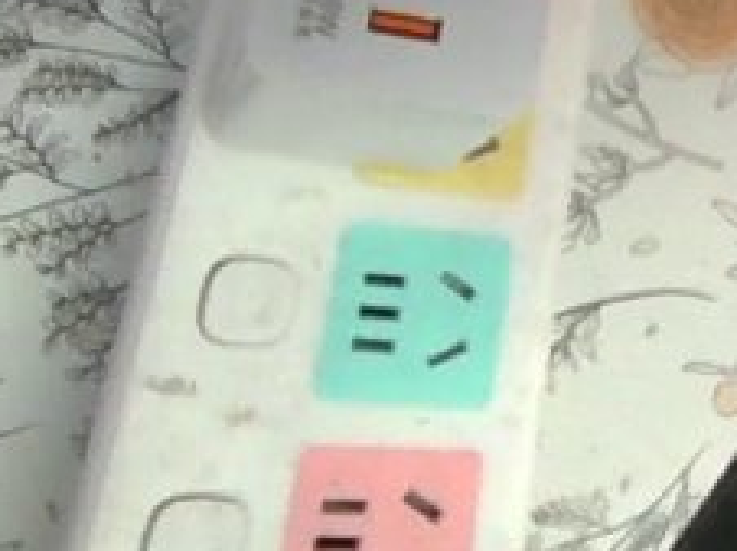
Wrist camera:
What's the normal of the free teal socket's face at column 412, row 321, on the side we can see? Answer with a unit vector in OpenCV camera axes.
(0.20, -0.12, -0.97)
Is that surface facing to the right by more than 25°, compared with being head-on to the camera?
no
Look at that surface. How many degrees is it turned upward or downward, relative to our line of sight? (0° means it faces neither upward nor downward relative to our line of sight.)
upward by 6°
